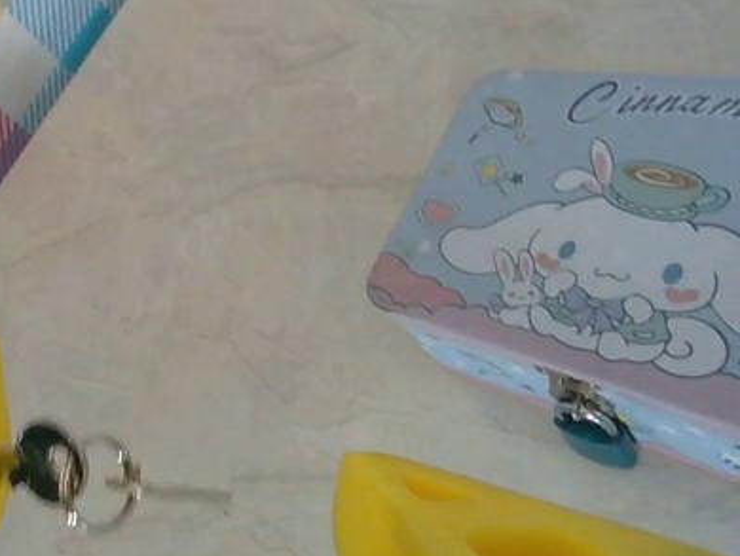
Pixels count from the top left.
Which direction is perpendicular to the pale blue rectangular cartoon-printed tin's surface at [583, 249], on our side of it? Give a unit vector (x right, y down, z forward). [-0.40, -0.45, -0.80]
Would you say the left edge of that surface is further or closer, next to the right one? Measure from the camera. further
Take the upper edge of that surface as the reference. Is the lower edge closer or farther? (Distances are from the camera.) closer
